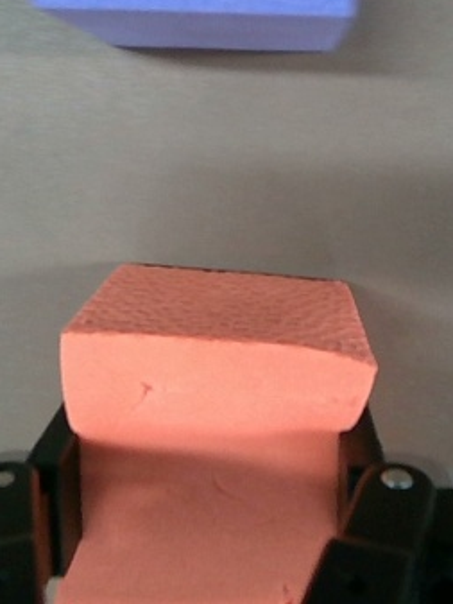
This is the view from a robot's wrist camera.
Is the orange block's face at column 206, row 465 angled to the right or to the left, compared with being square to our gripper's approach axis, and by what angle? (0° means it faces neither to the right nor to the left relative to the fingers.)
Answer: 1° to the right
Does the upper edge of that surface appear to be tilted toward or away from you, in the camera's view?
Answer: toward me
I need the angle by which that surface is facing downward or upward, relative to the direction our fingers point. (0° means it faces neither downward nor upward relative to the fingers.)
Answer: 5° downward
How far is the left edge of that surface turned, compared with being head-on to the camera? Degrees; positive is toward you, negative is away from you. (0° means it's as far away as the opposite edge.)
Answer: -3
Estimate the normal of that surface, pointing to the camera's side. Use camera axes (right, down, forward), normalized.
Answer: (-0.03, 0.34, -0.94)
